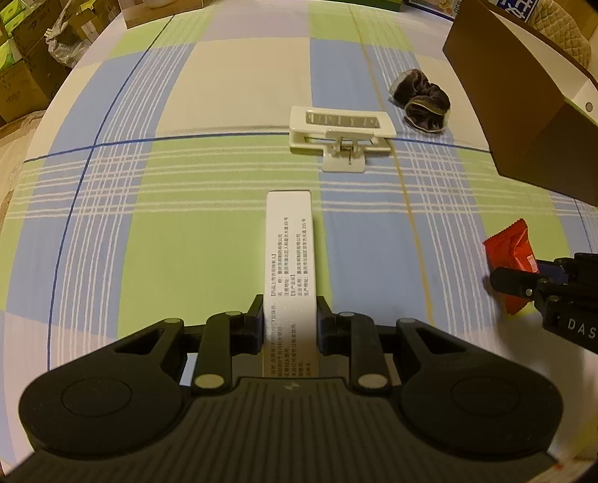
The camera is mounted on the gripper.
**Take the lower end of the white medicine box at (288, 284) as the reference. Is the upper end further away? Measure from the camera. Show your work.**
Ends: upper (289, 190); lower (288, 377)
Axis, lower to upper (right, down, forward): (-0.01, -0.94, 0.33)
Result: Yes

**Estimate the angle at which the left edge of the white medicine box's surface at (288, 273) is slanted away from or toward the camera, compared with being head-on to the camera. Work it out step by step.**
Normal (right, down, forward): (0.03, -0.33, -0.94)
Result: 0°

